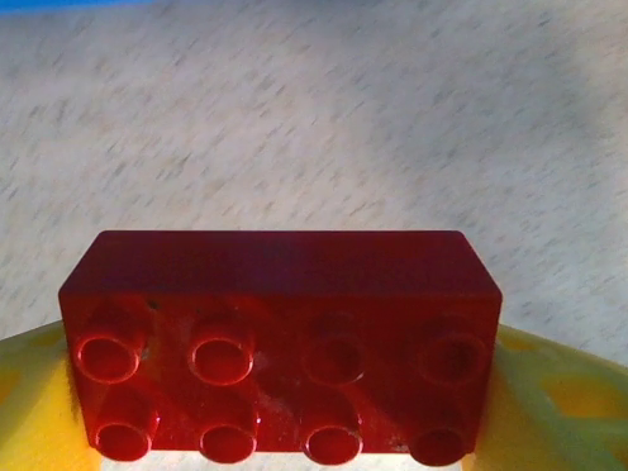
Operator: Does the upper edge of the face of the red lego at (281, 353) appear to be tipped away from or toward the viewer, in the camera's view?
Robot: Toward.
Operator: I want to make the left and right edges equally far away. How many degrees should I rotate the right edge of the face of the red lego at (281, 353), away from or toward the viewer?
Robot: 0 degrees.
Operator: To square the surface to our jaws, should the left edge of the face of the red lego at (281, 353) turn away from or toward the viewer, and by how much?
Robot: Turn it 1 degree away from the viewer.
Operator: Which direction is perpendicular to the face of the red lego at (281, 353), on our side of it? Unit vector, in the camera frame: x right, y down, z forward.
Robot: [0.06, 0.45, -0.89]
